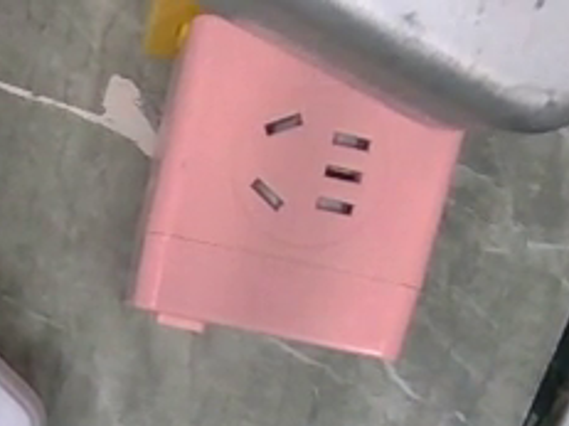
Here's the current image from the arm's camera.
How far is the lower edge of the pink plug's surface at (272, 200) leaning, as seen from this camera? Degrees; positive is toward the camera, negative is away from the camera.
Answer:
5
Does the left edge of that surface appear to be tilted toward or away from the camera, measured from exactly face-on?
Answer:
toward the camera
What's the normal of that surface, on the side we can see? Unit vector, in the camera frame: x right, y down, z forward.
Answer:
(0.17, -0.08, -0.98)
